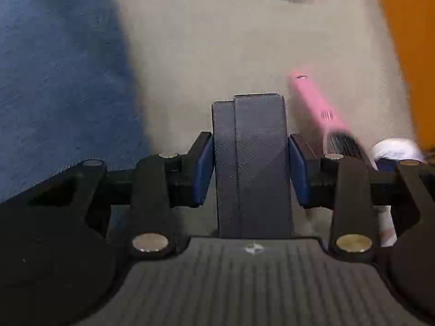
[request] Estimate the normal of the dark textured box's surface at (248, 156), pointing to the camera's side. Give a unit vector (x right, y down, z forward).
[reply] x=-0.11, y=-0.08, z=-0.99
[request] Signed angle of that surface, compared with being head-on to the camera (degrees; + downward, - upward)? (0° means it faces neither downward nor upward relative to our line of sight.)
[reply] -5
